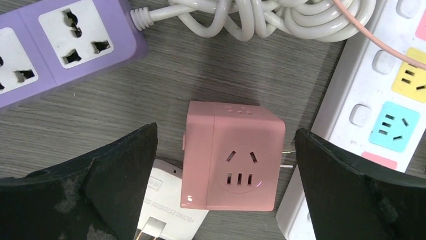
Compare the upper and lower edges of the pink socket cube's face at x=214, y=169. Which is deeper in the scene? Lower.
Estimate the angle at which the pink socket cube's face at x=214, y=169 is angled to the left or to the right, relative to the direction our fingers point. 9° right.
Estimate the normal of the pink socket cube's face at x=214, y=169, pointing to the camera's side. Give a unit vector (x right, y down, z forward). x=0.05, y=0.22, z=-0.97
